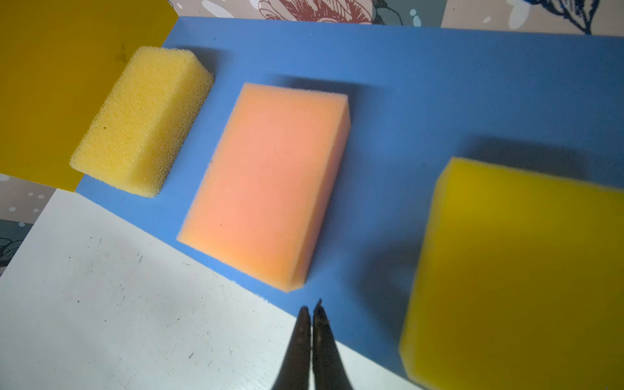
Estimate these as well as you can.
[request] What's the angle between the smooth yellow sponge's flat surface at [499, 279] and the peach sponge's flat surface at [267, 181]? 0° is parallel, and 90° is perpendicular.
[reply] 2°
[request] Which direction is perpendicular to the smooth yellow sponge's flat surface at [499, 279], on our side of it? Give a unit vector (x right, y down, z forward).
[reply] [-0.28, -0.28, -0.92]
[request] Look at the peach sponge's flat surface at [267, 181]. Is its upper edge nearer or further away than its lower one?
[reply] further away
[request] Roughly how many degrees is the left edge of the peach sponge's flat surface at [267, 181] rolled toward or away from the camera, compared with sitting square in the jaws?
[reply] 15° away from the camera
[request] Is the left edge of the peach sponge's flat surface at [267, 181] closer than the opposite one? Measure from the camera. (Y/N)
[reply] N
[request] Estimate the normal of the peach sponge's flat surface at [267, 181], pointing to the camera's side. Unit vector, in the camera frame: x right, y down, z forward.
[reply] [-0.25, -0.28, -0.93]
